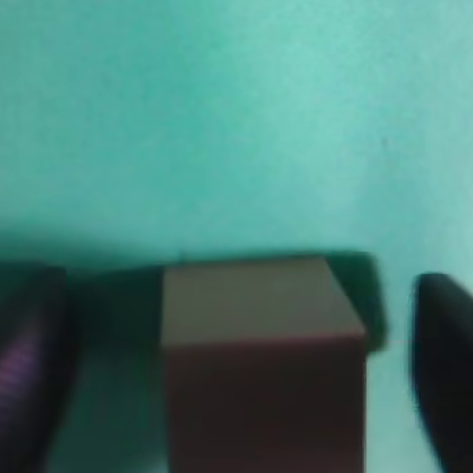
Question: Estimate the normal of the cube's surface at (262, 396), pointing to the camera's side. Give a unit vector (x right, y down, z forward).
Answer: (0.08, 0.33, -0.94)

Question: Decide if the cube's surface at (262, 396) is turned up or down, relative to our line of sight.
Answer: down

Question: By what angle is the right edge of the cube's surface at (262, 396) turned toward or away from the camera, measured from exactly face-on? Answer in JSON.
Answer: {"direction": "away", "degrees": 8}

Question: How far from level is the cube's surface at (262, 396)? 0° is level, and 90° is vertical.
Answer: 2°

